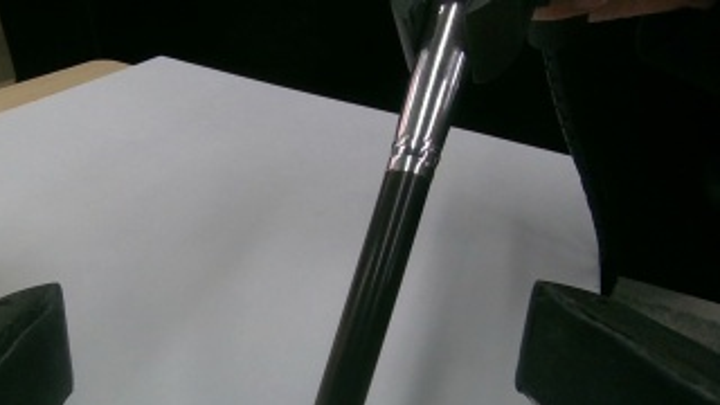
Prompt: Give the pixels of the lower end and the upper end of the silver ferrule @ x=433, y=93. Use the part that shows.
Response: x=411, y=174 and x=457, y=3

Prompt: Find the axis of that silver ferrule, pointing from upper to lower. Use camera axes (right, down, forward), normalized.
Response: (-0.24, 0.93, -0.28)

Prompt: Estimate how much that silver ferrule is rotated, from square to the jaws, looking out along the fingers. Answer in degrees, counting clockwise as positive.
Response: 18

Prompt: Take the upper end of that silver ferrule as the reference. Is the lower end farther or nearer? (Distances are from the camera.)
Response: nearer

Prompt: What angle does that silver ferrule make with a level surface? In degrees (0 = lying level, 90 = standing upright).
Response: 45°

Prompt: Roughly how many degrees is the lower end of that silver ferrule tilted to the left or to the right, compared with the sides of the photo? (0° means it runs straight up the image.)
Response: 15° left

